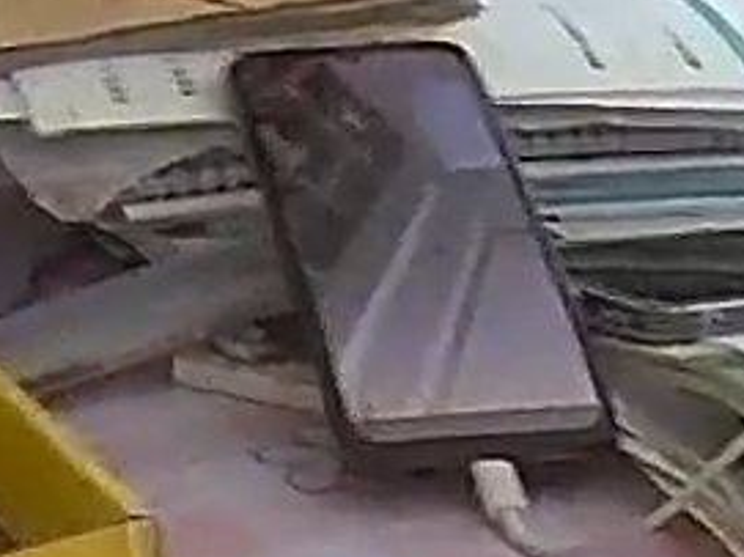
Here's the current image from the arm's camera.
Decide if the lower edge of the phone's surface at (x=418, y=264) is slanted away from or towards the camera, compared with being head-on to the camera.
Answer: towards
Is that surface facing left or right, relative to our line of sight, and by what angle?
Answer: right by 6 degrees
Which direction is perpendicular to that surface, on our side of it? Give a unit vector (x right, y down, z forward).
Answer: x=0.06, y=-0.65, z=-0.76
